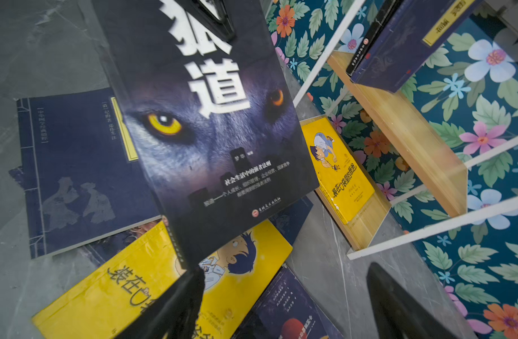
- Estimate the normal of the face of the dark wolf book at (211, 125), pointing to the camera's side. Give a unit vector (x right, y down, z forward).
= x=0.48, y=-0.11, z=-0.87
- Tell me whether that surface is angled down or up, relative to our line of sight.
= Up.
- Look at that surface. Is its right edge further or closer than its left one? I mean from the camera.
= Further.
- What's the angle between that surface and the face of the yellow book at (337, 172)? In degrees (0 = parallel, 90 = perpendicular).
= 22 degrees.
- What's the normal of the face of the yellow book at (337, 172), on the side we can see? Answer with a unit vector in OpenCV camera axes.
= x=0.38, y=-0.46, z=-0.80
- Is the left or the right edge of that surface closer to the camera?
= Left.
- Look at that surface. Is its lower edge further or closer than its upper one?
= Closer.
